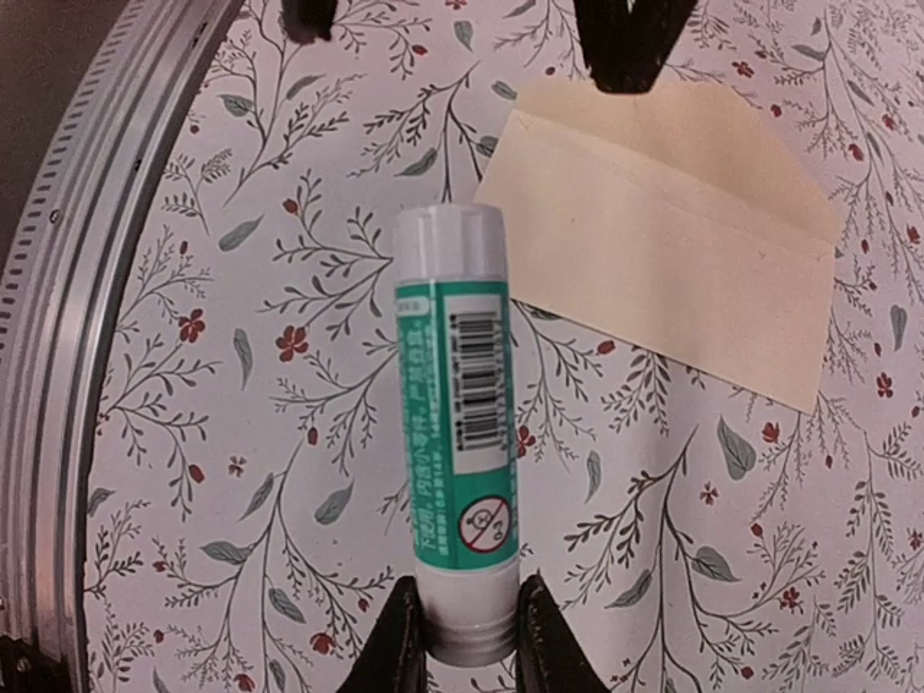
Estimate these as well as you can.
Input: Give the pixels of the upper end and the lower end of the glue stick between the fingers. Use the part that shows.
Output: [452, 205] and [470, 666]
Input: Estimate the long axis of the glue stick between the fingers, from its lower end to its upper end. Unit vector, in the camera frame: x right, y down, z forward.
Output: [-0.04, -1.00, -0.04]
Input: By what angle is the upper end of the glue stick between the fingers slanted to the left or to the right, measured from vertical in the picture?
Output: to the left by 2°
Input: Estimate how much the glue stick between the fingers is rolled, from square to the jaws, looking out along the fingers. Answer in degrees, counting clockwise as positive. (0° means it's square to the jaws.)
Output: -1
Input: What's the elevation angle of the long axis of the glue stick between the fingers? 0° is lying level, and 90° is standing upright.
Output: 13°
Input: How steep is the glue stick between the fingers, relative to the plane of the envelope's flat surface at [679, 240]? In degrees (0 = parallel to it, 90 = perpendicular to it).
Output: 14°
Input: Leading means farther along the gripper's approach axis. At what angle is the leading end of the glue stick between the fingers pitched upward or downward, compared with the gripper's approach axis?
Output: upward by 67°
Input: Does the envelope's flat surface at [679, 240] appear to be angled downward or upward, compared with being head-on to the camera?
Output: upward
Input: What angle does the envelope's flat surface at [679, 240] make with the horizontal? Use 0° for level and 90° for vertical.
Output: 0°
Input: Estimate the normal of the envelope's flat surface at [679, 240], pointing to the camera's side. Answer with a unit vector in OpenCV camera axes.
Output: [-0.02, -0.20, -0.98]
